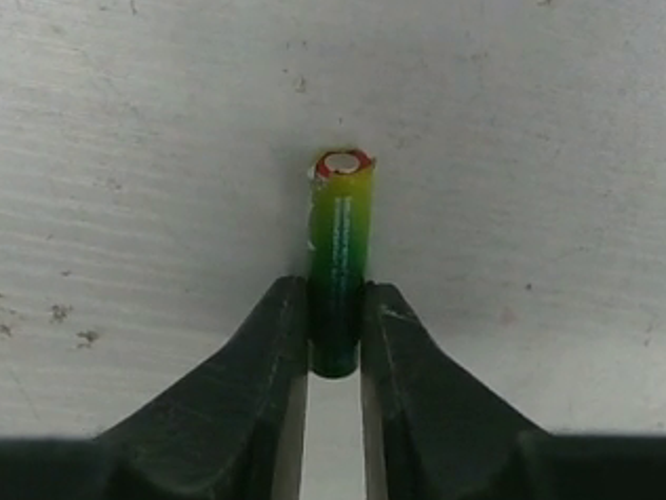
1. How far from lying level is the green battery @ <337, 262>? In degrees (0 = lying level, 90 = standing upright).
6°.
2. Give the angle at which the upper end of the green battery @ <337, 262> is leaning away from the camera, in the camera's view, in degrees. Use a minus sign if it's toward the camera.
-31
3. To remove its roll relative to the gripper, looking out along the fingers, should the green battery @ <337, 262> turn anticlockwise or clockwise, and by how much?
Turn it anticlockwise by 2°.
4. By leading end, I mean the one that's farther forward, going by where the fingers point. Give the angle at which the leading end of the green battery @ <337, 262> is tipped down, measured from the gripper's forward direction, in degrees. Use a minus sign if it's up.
-66
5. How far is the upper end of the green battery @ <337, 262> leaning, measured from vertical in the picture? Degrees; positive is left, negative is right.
-2
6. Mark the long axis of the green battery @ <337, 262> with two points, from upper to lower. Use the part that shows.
<341, 149> and <332, 377>
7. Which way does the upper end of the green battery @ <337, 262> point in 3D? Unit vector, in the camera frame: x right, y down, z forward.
[0.03, -0.87, -0.50]
